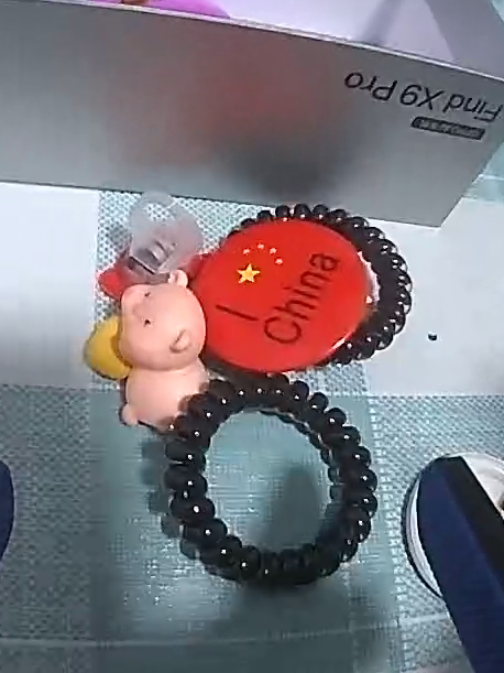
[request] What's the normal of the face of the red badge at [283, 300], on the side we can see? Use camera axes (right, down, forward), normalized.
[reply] [-0.10, -0.41, -0.91]
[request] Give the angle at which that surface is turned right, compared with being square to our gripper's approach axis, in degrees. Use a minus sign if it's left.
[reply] -13
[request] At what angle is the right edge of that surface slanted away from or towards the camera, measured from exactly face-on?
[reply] Towards the camera by 4°.
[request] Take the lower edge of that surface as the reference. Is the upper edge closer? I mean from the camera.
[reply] No.
